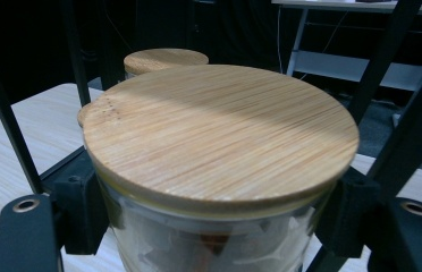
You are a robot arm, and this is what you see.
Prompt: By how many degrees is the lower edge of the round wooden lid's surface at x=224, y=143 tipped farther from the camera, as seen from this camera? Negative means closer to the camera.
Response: -53

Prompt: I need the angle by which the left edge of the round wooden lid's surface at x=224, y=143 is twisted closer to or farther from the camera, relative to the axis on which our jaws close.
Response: 0 degrees

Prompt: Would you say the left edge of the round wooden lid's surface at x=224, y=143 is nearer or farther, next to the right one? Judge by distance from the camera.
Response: nearer

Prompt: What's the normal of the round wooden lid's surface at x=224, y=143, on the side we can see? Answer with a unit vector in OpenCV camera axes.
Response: [0.07, -0.81, -0.58]

